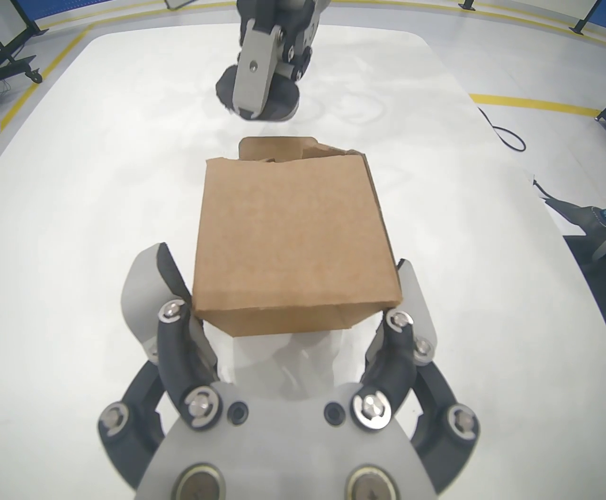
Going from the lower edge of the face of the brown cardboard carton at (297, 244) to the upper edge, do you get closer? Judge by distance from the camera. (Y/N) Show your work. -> Normal (right, down, forward): x=0.08, y=-0.48, z=-0.88
Result: N
